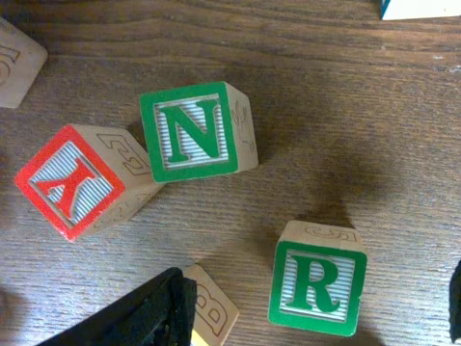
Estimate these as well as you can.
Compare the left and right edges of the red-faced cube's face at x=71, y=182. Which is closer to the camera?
the right edge
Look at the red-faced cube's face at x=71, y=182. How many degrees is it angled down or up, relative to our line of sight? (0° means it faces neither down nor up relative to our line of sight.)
9° down
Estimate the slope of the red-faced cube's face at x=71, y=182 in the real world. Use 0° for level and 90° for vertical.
1°
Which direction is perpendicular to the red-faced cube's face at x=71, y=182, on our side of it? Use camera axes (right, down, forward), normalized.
x=-0.29, y=0.09, z=-0.95
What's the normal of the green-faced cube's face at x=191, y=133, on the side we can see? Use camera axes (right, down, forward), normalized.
x=-0.28, y=0.08, z=-0.96
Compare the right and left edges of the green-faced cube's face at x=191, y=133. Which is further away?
the left edge
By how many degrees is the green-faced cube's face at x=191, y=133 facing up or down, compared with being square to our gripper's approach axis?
20° up
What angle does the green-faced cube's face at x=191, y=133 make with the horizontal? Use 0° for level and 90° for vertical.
1°
